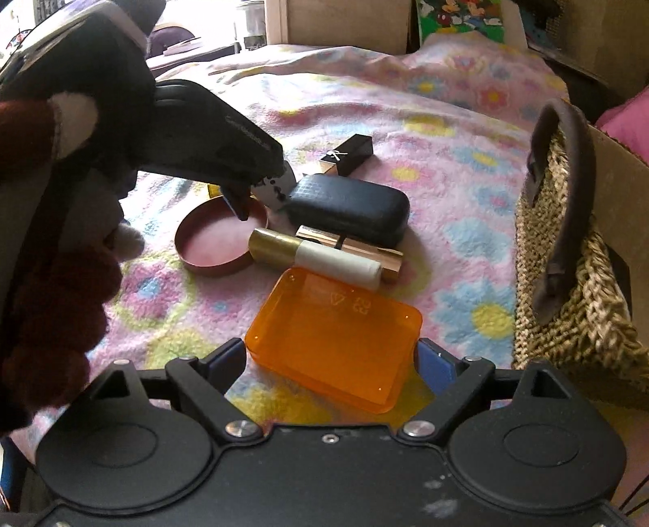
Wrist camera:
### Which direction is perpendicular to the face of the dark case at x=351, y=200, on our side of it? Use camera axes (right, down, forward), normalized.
x=-0.12, y=-0.57, z=-0.81

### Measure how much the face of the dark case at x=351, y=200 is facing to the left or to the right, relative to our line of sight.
5° to the left

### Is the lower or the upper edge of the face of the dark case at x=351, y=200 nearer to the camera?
the lower edge

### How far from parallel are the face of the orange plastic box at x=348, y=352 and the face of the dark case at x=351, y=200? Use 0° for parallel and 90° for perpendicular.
3°

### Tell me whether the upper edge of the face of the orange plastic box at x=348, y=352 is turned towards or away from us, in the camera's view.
away from us

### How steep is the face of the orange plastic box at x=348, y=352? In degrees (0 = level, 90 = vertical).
4°

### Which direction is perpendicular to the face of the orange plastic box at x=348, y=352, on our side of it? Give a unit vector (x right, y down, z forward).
x=-0.07, y=-0.55, z=-0.83

